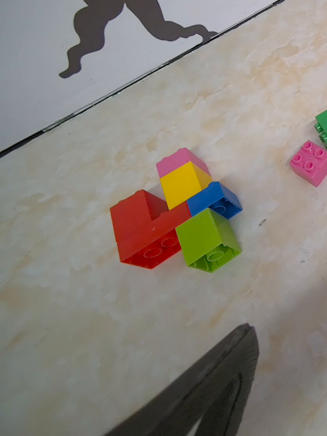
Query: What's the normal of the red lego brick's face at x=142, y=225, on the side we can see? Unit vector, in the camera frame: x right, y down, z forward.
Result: (-0.62, -0.37, -0.69)
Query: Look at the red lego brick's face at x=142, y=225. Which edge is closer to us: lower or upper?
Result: the lower edge
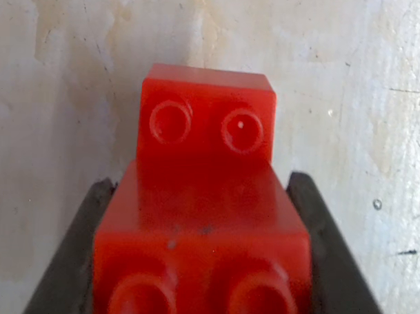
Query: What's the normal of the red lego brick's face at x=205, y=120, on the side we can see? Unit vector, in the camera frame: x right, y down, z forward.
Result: (0.08, 0.16, -0.98)
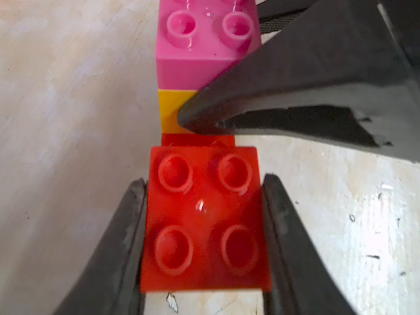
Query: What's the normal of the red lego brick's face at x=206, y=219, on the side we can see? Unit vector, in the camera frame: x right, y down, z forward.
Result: (0.08, -0.20, -0.98)
